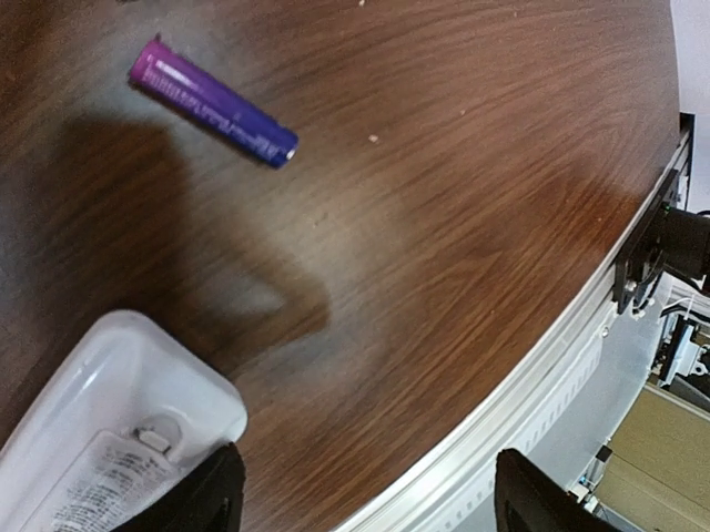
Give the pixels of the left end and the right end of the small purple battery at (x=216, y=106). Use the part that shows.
(x=137, y=58) and (x=292, y=155)

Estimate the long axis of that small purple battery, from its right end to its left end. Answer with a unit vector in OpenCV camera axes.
x=-0.71, y=-0.40, z=-0.58

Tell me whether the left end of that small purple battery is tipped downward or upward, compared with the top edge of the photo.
upward

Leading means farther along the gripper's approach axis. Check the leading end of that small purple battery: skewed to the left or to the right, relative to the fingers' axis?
to the right

